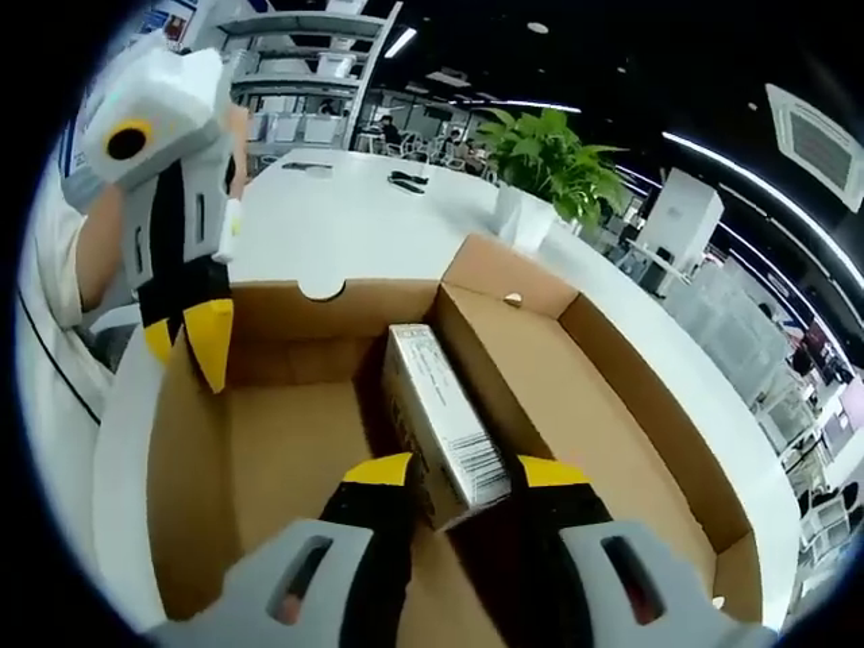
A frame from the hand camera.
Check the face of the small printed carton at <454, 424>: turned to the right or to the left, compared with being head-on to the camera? right
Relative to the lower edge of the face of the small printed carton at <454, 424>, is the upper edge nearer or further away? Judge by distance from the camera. further away
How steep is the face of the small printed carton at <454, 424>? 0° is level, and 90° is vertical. 4°
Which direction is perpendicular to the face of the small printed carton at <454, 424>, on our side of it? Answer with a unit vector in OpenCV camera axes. x=0.20, y=-0.77, z=-0.61
